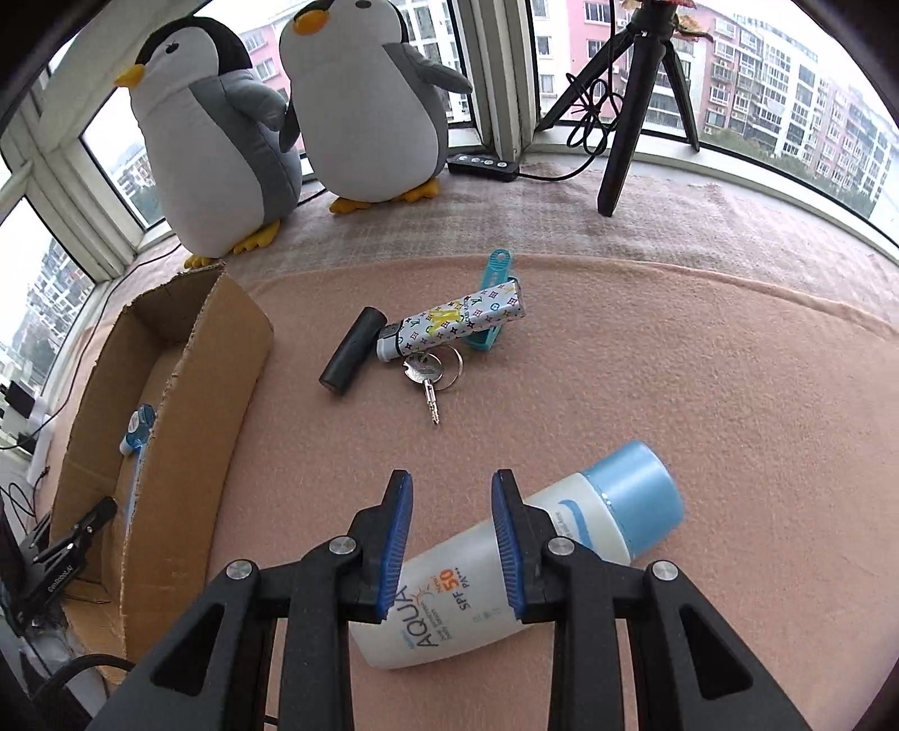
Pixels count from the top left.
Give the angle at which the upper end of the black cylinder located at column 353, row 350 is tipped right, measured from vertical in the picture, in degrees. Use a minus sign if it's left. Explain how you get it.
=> Ends: upper column 377, row 308; lower column 330, row 393
Result: 29
